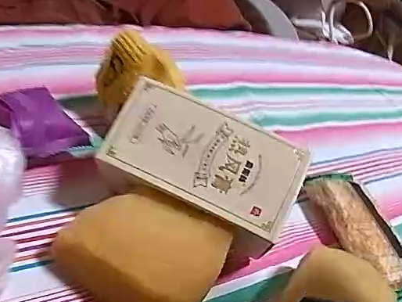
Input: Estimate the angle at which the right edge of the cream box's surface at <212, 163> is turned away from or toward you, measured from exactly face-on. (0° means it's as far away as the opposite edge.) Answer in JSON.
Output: {"direction": "away", "degrees": 5}
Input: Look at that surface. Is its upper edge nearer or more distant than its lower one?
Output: more distant
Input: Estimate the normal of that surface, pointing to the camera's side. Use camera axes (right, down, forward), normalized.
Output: [0.06, -0.36, -0.93]
